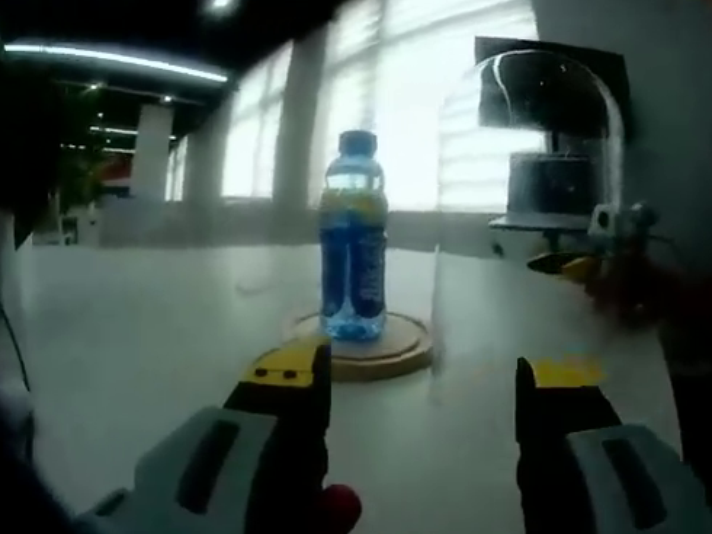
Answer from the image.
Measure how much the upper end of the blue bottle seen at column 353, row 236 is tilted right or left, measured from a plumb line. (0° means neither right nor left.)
2 degrees right
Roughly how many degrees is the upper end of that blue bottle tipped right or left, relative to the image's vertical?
2 degrees right
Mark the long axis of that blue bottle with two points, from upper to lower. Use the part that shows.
column 360, row 131 and column 352, row 341
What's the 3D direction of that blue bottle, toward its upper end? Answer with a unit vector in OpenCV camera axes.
(0.03, -0.99, -0.13)
